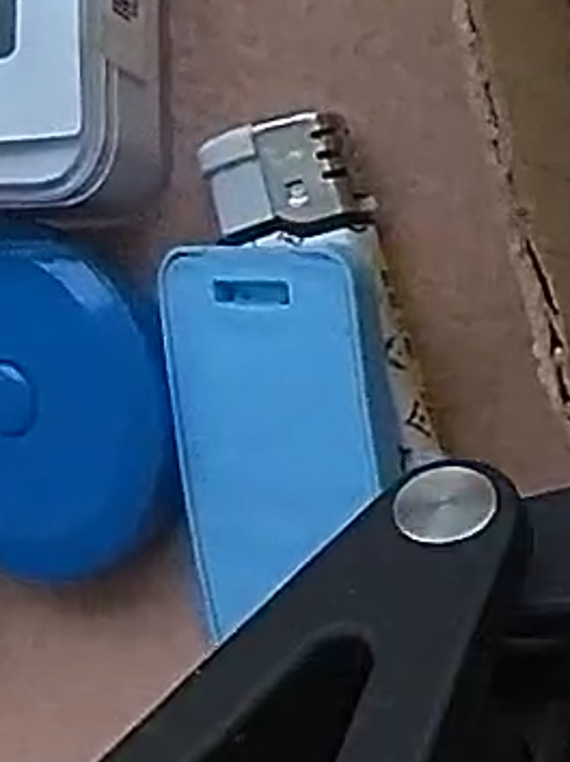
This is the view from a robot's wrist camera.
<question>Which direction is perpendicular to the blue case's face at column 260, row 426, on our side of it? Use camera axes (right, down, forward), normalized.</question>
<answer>x=-0.63, y=0.09, z=-0.77</answer>
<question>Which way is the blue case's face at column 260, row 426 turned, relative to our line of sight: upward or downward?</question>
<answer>downward</answer>
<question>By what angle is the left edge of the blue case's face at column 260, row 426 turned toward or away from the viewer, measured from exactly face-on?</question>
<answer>away from the viewer by 41°</answer>
